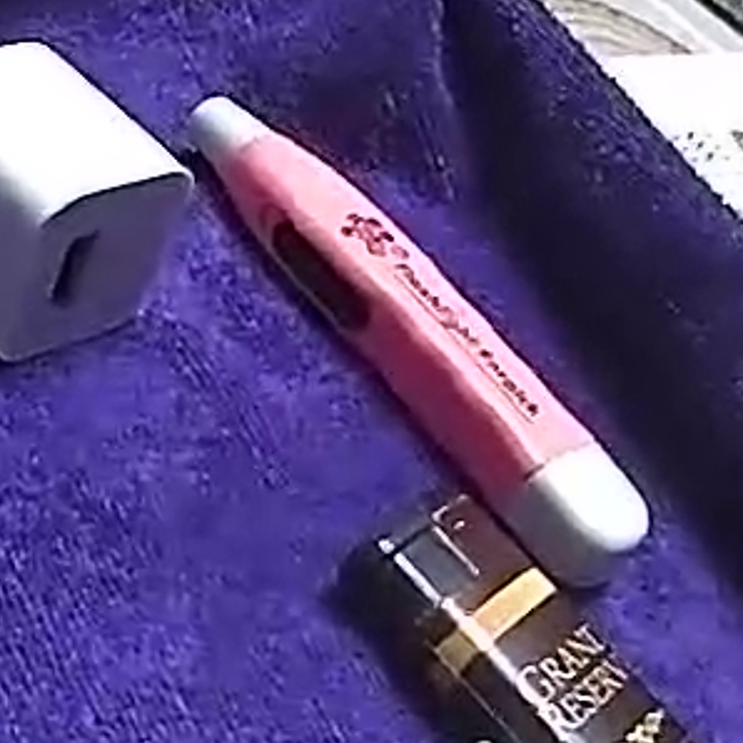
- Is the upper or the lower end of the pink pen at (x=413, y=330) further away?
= upper
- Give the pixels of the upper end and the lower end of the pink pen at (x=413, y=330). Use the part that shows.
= (x=195, y=108) and (x=616, y=565)
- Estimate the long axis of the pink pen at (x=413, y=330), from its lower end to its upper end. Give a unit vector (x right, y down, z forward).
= [-0.63, -0.69, 0.35]
